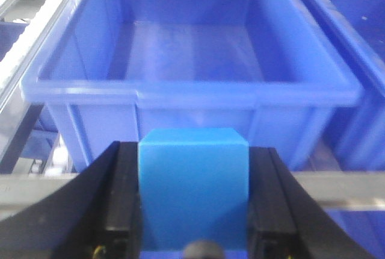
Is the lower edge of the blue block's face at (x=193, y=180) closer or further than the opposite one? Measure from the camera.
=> Further
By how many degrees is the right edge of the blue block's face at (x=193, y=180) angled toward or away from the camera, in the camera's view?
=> 5° away
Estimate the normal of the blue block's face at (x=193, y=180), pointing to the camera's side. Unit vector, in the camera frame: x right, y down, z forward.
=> x=0.08, y=0.24, z=-0.97
